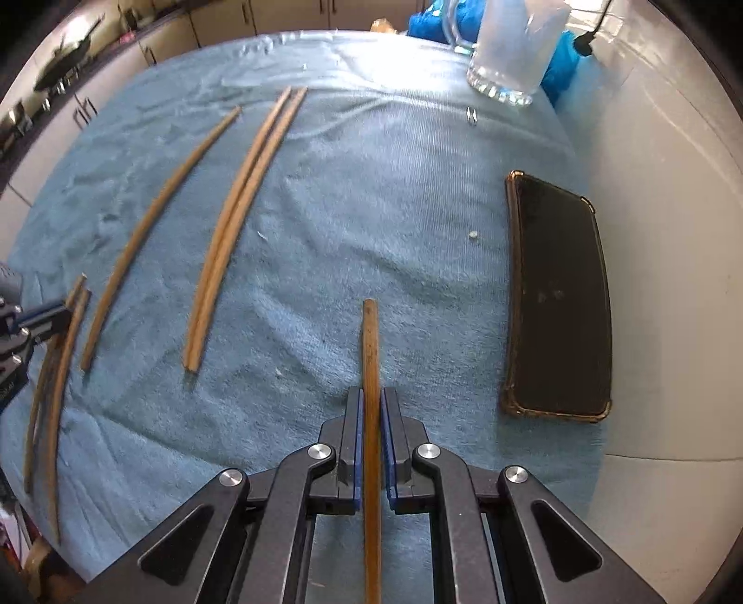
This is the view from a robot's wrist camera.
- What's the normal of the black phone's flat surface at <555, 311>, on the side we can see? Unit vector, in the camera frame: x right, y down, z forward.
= x=-0.02, y=-0.33, z=-0.95
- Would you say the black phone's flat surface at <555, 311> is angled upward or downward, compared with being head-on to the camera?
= up
